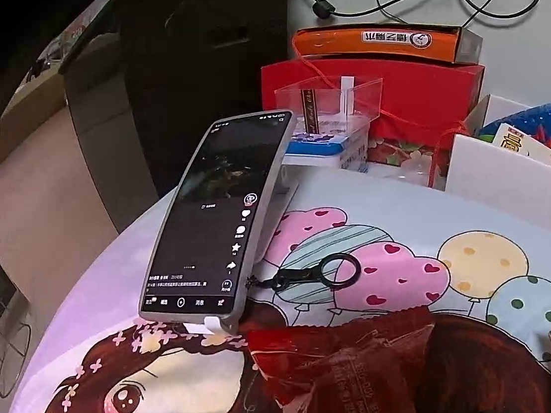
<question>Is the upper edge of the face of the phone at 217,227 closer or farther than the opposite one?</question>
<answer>Farther</answer>
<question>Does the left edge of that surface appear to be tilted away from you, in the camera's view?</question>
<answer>Yes</answer>
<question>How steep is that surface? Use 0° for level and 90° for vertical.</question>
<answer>22 deg</answer>
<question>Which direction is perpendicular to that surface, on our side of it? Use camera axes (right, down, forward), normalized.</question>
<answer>(-0.31, -0.58, -0.75)</answer>
